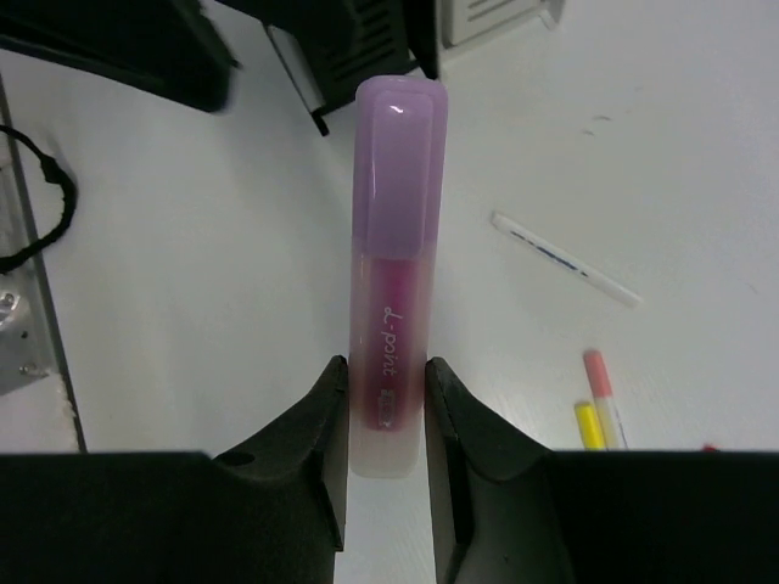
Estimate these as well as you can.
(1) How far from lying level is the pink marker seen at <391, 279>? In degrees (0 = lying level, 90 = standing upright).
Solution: 30°.
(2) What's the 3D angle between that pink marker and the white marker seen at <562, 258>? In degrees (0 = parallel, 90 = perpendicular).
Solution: 67°.
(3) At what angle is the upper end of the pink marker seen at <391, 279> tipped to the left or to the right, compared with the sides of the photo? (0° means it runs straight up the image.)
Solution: Right by 3°.
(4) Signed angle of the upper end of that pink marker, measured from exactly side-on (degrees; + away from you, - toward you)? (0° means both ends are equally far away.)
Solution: -22
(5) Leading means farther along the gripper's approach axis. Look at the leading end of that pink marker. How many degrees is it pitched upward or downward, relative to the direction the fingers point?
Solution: Up by 61°.
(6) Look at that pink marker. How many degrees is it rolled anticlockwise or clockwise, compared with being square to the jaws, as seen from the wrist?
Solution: Clockwise by 4°.
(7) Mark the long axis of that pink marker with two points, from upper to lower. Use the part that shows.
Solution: <402, 77> and <381, 476>
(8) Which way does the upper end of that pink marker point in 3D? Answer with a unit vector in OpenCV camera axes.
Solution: (0.05, -0.94, -0.34)
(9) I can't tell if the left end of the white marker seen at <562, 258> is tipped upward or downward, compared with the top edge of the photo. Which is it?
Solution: Up.
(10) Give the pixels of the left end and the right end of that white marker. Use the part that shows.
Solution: <490, 216> and <639, 304>
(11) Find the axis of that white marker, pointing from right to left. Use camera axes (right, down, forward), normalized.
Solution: (-0.82, -0.53, 0.21)
